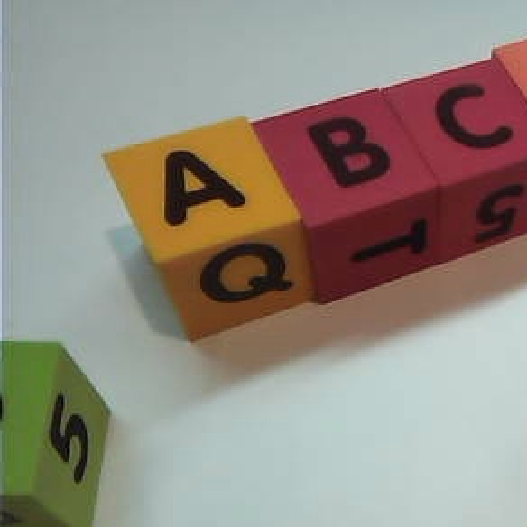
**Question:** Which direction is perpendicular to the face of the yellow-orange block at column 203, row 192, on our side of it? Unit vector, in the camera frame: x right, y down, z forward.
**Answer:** [-0.13, -0.56, -0.82]

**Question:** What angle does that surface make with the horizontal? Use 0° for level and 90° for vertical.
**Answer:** 0 degrees.

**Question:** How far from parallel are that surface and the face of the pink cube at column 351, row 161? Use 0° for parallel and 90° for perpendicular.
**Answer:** 0 degrees.

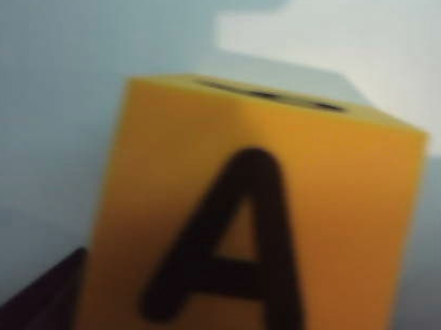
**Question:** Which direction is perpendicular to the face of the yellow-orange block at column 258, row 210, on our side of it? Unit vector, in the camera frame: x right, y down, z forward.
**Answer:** [-0.14, 0.19, -0.97]

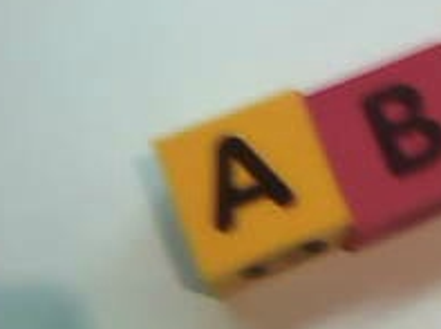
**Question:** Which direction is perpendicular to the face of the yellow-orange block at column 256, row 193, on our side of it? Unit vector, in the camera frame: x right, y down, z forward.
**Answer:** [-0.09, -0.22, -0.97]

